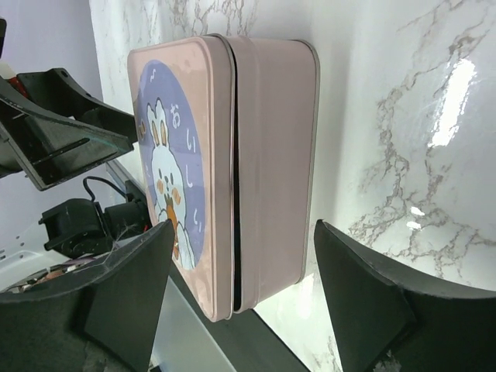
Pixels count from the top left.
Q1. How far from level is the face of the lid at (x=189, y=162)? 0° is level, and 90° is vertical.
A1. 4°

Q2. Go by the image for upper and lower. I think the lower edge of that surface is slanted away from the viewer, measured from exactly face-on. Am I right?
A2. yes

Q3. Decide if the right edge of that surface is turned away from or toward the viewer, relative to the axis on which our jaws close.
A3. toward the viewer

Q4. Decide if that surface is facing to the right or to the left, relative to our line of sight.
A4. to the left

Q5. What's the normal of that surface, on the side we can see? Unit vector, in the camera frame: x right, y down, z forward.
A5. (-0.85, 0.18, -0.50)

